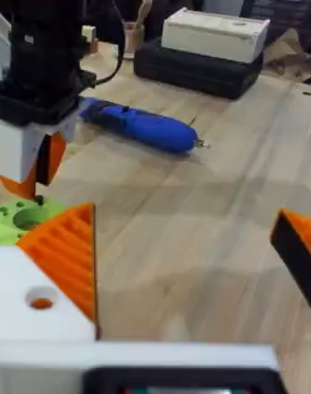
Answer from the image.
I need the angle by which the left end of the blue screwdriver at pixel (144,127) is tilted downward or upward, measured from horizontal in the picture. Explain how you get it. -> Ends: left (82,108); right (207,145)
Result: 17 degrees upward
